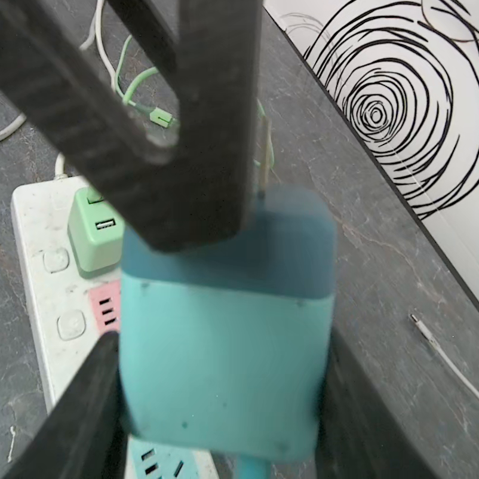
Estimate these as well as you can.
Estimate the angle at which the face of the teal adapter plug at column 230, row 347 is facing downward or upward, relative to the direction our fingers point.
22° up
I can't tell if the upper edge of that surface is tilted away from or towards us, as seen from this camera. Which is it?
towards
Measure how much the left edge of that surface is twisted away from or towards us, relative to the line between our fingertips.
3° away
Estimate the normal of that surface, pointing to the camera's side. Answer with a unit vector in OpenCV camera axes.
[0.01, 0.35, -0.94]
